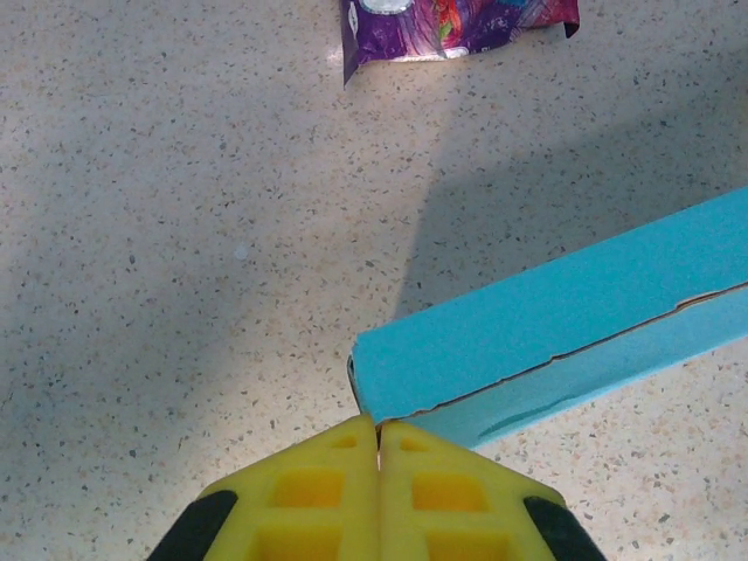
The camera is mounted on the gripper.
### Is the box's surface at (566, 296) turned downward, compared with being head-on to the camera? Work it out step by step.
Normal (right, down, forward): x=-0.17, y=-0.62, z=-0.77
Result: No

